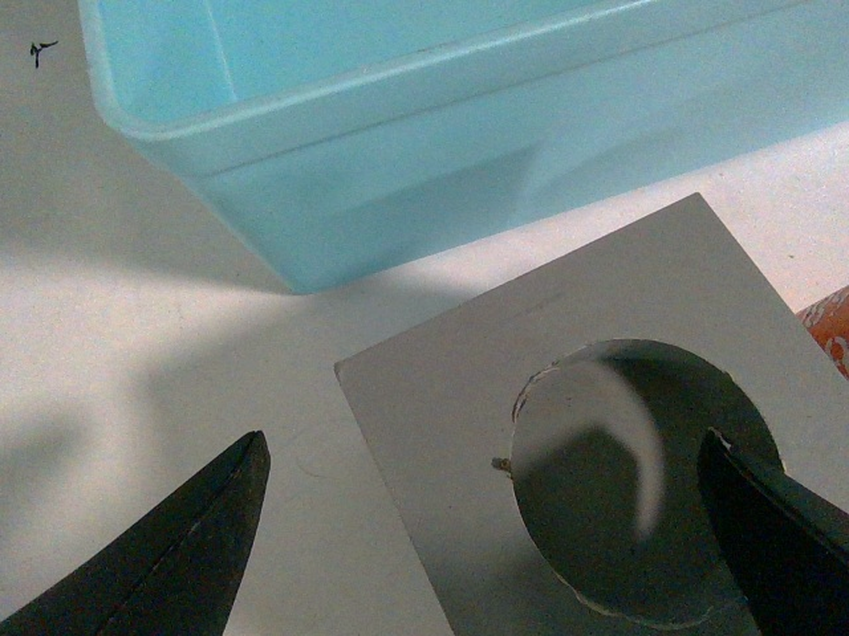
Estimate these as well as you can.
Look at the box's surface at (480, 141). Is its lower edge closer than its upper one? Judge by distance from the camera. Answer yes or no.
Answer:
No
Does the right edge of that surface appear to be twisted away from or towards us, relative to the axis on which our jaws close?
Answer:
Away
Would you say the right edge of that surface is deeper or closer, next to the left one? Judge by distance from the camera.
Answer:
Deeper
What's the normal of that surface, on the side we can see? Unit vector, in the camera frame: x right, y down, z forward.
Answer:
[0.33, 0.92, -0.24]
